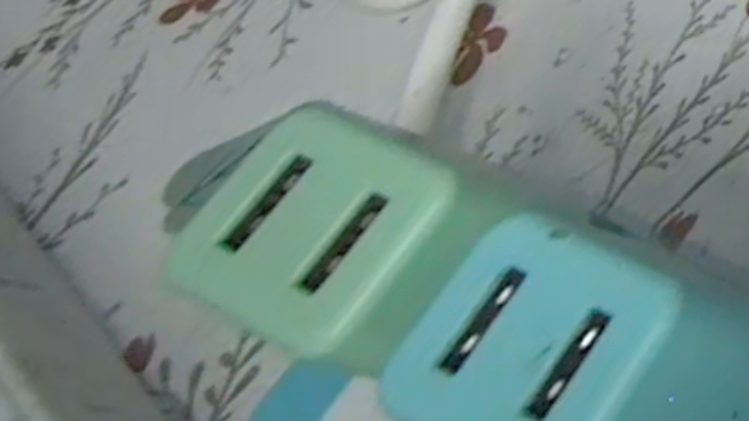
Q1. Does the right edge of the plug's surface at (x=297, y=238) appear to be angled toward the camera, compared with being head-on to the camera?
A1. yes

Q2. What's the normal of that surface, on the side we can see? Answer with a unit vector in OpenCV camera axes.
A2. (-0.63, -0.35, -0.69)

